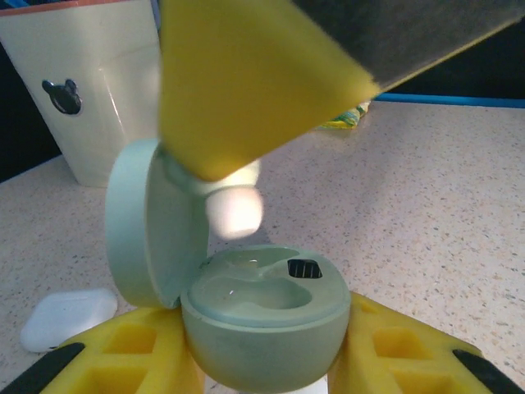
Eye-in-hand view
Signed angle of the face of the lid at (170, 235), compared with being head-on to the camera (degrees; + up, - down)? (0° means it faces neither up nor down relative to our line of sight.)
5

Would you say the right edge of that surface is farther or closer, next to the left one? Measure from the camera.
Farther

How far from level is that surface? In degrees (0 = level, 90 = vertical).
88°

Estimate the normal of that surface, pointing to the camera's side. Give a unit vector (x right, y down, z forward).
[1.00, -0.05, -0.05]

